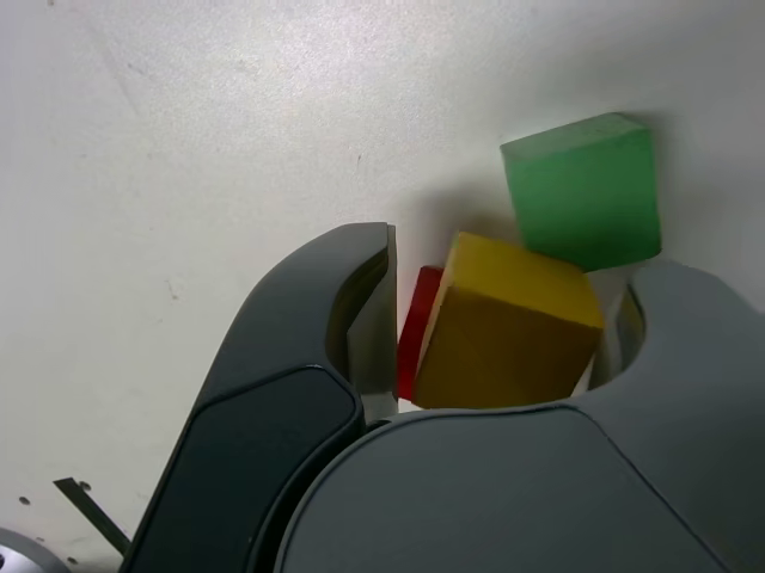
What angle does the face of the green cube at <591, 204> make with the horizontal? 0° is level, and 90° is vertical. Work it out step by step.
Normal (right, down, forward): [-0.18, 0.42, -0.89]
Up: [-0.18, 0.46, -0.87]
Result: 2 degrees.
